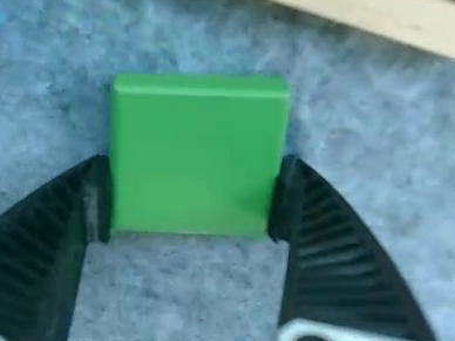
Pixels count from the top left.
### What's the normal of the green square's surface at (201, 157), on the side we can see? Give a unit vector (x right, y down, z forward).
x=0.10, y=0.57, z=-0.82

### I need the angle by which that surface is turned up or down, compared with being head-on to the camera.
Down by 34 degrees.

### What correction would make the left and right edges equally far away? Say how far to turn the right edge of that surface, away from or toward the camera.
Turn it toward the camera by 4 degrees.

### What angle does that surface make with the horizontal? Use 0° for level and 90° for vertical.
2 degrees.

